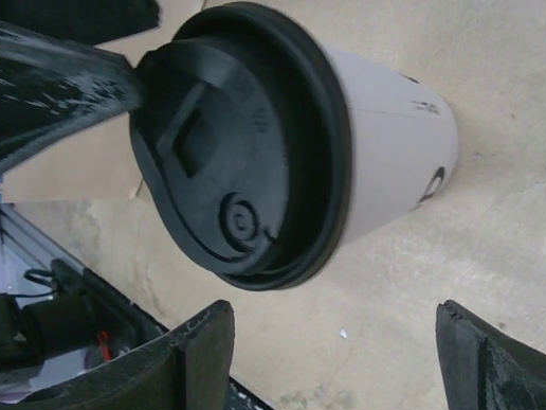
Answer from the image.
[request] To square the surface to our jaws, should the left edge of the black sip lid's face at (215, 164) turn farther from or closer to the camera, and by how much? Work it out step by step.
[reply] Normal (right, down, forward): x=-0.71, y=0.25, z=-0.66
Line between the fingertips: x=0.99, y=-0.01, z=-0.14
Result: turn it closer to the camera by 37°
